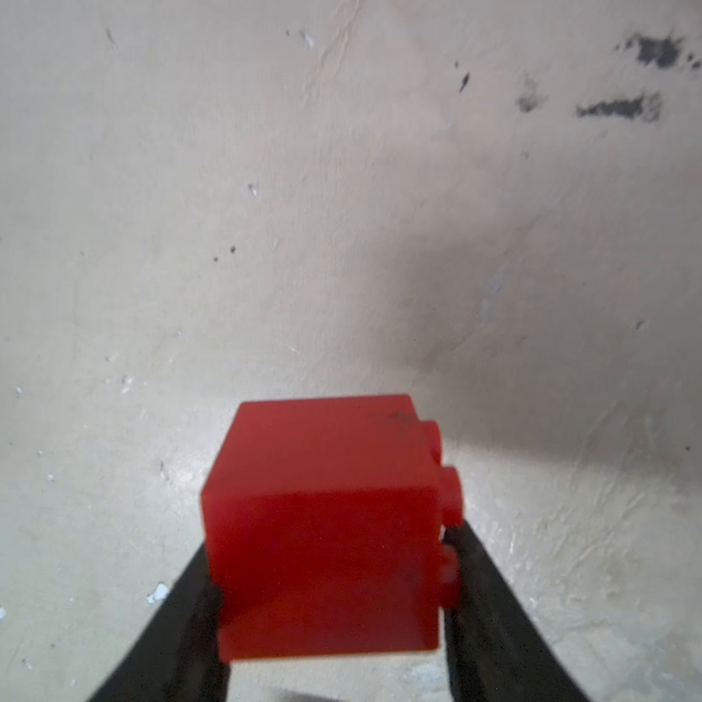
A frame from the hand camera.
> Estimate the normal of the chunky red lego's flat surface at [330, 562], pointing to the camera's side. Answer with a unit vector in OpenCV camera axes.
(0.00, 0.26, -0.97)
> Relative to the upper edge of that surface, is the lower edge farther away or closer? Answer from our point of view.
Farther away.
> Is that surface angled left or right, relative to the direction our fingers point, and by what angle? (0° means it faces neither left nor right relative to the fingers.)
2° left.
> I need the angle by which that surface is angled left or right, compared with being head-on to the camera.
3° left.
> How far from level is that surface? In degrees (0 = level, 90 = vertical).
11°.
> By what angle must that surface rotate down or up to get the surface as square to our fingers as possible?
Turn it 18° down.
